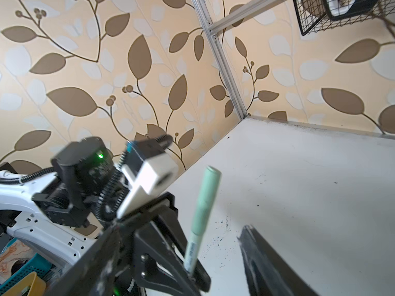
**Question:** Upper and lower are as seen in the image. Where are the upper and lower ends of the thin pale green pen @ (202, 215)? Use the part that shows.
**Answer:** (215, 167) and (186, 272)

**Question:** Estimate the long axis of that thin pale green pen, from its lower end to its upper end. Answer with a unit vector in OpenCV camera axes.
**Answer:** [0.22, -0.89, -0.40]

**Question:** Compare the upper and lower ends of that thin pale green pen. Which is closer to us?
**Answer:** The upper end

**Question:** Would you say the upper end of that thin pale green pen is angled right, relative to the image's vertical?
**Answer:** Yes

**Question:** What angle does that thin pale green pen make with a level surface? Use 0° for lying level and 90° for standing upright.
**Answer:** 51°

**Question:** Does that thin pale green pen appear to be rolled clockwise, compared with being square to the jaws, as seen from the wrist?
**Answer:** Yes

